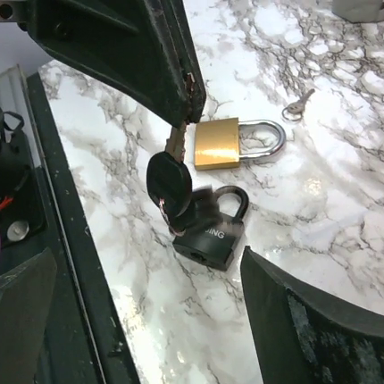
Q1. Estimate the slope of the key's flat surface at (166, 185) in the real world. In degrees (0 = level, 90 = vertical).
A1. 58 deg

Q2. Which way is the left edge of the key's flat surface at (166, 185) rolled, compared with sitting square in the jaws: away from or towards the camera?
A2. Away from the camera

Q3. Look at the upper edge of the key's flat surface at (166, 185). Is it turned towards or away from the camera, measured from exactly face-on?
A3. Towards the camera

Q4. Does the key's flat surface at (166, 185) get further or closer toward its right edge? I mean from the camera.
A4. Closer

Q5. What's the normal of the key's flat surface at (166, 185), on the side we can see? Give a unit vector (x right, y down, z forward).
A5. x=-0.65, y=0.30, z=-0.70

